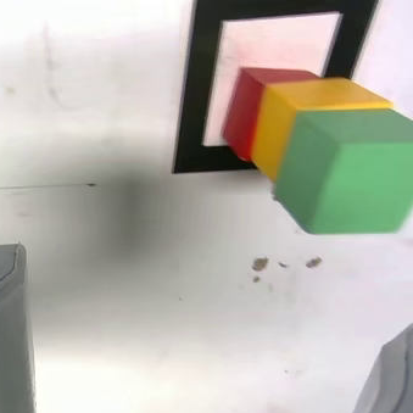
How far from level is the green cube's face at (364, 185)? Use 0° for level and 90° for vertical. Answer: 5 degrees
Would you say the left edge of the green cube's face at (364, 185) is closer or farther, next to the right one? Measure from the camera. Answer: Closer
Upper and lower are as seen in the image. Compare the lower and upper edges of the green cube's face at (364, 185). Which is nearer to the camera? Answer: The upper edge
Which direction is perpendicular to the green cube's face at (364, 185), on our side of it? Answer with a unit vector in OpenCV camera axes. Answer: [0.21, 0.45, -0.87]
